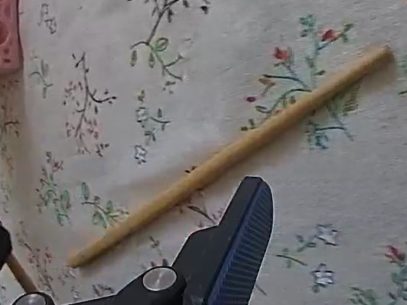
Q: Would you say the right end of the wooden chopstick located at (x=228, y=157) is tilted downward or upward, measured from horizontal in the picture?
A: Up.
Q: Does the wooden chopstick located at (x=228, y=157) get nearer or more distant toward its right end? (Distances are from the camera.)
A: Nearer.
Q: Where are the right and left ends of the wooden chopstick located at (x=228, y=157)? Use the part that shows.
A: (x=389, y=48) and (x=70, y=266)
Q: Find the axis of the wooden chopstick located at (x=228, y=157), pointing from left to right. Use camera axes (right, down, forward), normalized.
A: x=0.61, y=-0.44, z=-0.67
